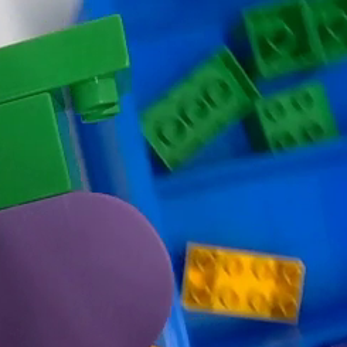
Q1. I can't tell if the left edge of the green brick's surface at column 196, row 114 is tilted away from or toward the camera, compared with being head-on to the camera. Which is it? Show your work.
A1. Normal (right, down, forward): x=0.28, y=-0.23, z=-0.93
Result: Toward

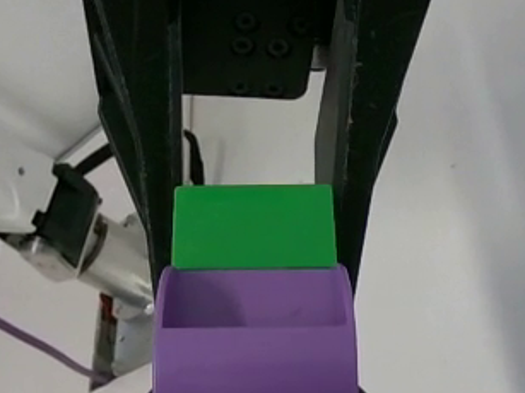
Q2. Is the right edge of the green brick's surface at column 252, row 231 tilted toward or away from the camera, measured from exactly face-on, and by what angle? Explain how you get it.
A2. Normal (right, down, forward): x=0.01, y=-0.54, z=-0.84
Result: 0°

